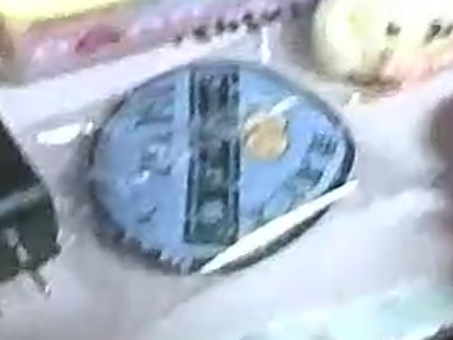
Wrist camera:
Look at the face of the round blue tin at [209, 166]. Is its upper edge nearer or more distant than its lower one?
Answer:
More distant.
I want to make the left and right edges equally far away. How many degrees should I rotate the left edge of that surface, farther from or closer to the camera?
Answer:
0 degrees.
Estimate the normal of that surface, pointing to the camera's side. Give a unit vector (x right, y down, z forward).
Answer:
(0.01, -0.47, -0.88)
